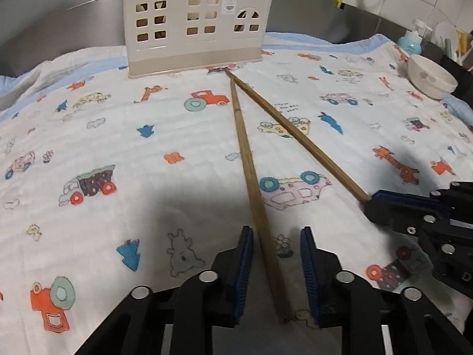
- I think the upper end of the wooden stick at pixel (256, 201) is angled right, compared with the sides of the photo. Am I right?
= Nope.
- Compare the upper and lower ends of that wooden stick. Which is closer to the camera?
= Lower.
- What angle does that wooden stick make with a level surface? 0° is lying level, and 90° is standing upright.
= 0°.
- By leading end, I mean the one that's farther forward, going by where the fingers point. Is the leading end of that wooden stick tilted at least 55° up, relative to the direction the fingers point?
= Nope.
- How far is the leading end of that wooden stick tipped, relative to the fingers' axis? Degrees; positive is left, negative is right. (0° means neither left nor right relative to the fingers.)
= 17
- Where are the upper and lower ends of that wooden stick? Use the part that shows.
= (231, 77) and (286, 322)
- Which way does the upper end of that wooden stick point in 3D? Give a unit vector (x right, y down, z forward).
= (-0.13, -0.77, 0.62)
